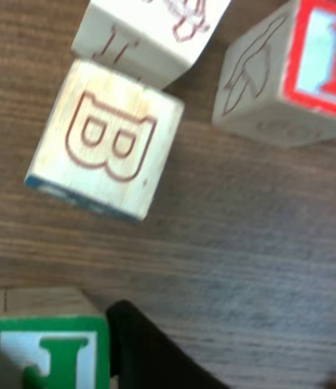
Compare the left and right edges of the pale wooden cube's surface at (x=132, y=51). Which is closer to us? the right edge
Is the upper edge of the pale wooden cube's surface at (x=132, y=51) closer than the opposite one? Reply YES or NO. YES
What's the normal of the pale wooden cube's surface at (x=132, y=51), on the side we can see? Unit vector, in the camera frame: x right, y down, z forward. [-0.45, 0.85, -0.26]
